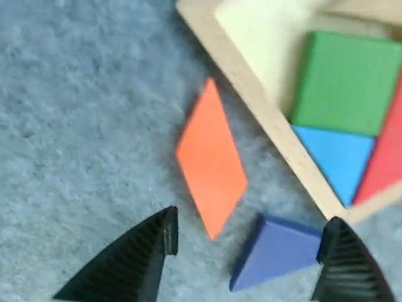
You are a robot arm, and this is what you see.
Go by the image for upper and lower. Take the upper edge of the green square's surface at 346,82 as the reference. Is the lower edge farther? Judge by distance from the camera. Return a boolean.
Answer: true
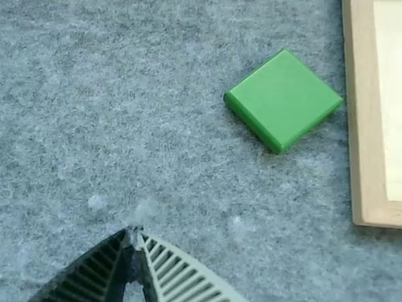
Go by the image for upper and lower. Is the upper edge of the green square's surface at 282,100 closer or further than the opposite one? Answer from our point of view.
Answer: further
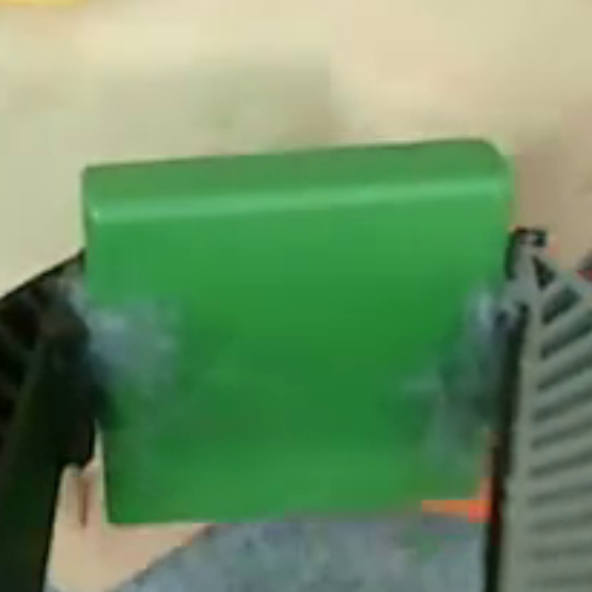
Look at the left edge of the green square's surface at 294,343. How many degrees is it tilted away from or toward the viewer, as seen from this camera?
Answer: 5 degrees toward
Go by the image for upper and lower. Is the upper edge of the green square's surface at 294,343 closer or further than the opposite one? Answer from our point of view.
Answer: closer
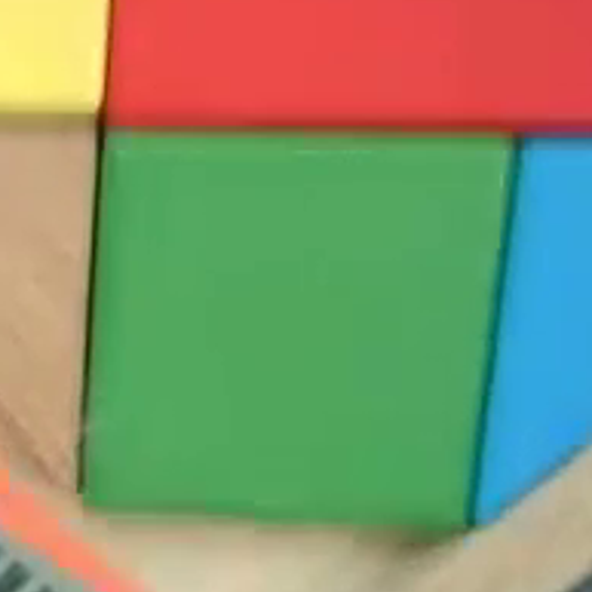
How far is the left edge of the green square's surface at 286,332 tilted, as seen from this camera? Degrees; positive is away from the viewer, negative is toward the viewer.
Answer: -12
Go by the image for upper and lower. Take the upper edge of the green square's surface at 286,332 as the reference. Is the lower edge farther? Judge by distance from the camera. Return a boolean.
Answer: true
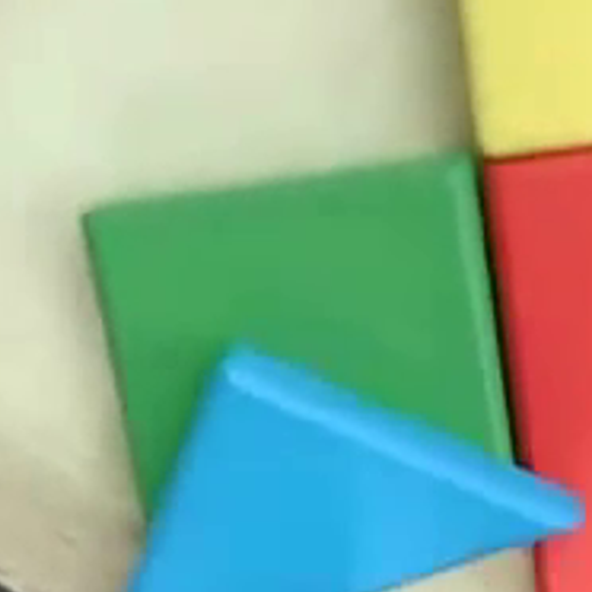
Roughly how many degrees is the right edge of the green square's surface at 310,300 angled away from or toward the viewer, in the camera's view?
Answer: 6 degrees toward
